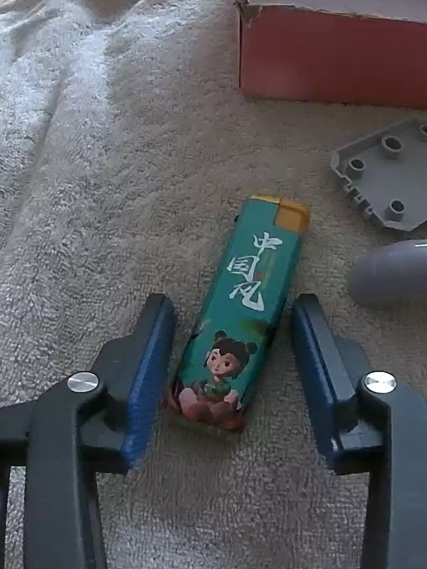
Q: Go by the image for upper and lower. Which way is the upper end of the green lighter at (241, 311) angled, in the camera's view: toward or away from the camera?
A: Away.
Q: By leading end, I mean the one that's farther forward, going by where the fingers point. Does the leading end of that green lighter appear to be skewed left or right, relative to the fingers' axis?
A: Right.
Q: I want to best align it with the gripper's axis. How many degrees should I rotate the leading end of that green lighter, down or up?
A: Turn it 38° down.
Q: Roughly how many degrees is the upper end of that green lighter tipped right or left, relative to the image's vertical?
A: 20° right.
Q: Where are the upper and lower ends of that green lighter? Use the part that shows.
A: (282, 196) and (197, 424)
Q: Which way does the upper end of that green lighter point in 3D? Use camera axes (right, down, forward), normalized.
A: (0.35, -0.85, 0.38)
